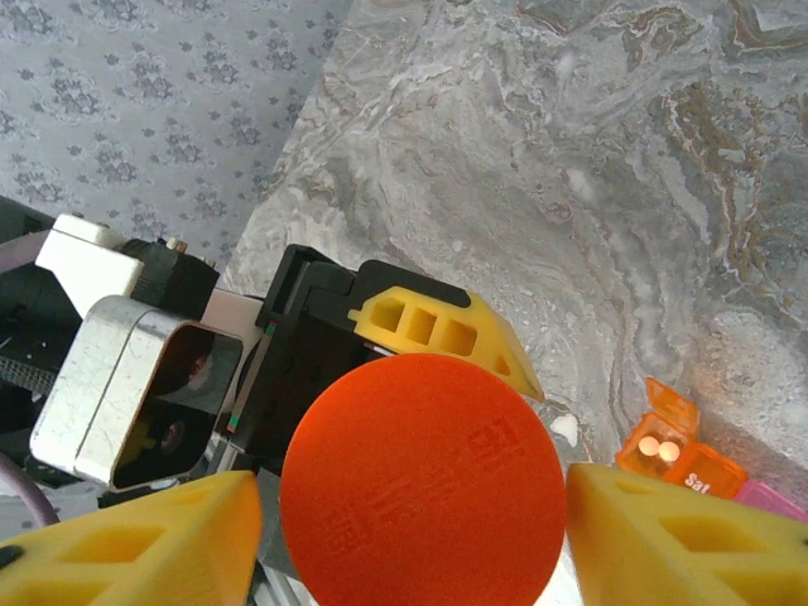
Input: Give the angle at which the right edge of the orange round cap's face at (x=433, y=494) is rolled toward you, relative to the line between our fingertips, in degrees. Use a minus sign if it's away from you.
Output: 5
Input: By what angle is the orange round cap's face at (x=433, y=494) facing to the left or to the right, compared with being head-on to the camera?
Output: To the left by 2 deg
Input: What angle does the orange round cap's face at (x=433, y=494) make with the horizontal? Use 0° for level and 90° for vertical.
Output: 35 deg
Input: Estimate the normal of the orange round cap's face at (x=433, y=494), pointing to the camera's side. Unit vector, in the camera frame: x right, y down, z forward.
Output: (-0.09, -0.20, -0.97)
